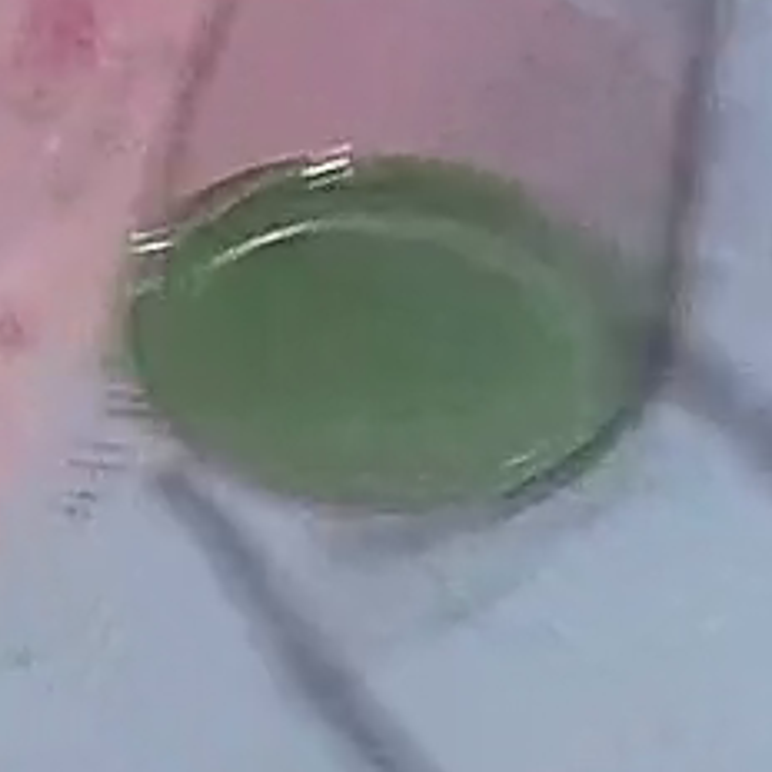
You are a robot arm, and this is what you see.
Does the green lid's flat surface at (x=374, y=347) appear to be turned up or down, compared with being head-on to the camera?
down
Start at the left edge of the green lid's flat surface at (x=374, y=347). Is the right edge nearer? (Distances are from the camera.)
yes
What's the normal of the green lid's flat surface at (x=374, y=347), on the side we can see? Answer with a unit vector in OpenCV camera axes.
x=-0.17, y=0.74, z=-0.65
